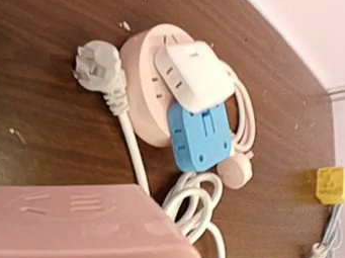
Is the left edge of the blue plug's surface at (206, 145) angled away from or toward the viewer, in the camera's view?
toward

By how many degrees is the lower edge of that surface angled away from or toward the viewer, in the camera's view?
toward by 8 degrees

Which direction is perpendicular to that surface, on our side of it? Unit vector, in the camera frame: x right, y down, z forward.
[0.78, -0.11, -0.62]

